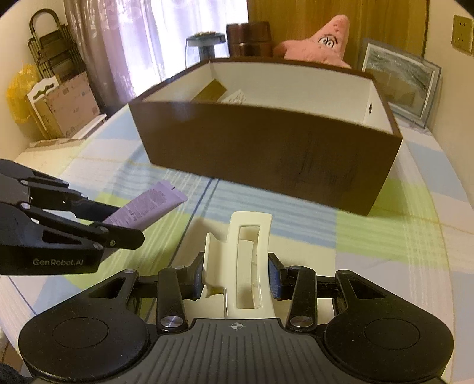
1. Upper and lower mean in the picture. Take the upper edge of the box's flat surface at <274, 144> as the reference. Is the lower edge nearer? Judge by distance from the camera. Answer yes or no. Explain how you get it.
Normal (right, down, forward): [-0.39, 0.69, -0.61]
Result: No
